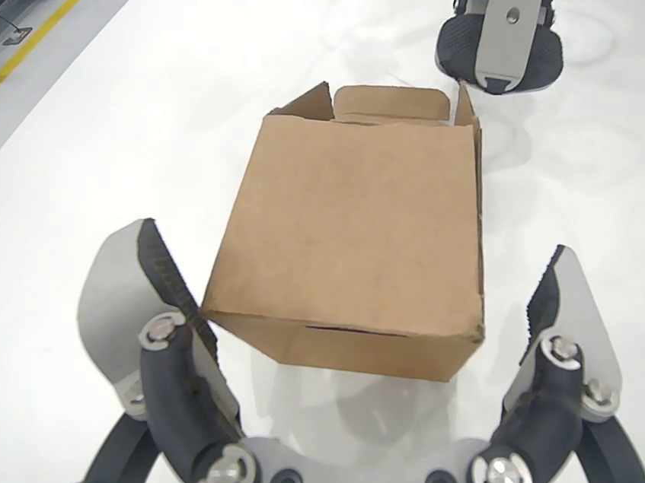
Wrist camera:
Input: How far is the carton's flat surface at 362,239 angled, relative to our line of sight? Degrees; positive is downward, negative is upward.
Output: -28
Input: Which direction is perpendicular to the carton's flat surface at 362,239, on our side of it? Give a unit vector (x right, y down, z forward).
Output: (-0.15, -0.47, -0.87)
